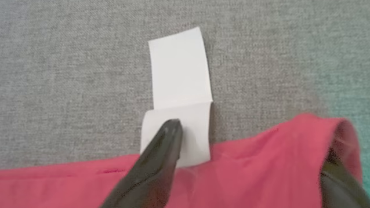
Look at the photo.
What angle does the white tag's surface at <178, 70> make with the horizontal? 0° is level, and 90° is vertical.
1°.
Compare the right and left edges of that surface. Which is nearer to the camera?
Right.
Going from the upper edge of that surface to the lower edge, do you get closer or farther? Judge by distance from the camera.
Closer.
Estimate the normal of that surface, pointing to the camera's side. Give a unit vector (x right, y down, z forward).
x=-0.35, y=-0.33, z=-0.88
